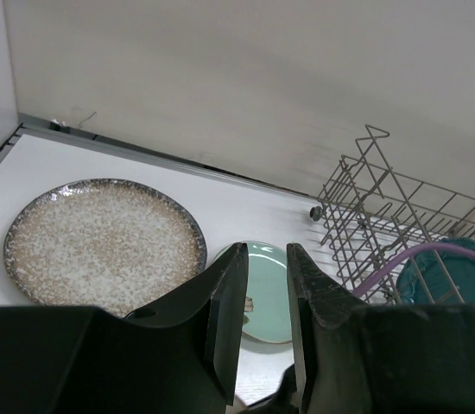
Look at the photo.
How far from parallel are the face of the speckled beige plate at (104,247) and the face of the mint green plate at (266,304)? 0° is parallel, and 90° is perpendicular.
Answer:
1°
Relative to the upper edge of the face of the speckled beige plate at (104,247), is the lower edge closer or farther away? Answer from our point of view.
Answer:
closer
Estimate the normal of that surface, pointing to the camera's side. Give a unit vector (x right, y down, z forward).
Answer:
[0.34, -0.70, -0.63]
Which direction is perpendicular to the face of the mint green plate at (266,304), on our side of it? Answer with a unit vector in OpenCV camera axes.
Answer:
[0.32, -0.70, -0.64]
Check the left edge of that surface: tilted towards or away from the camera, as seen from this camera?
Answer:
towards
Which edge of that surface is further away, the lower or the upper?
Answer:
upper
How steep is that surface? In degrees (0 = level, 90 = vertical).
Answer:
1°
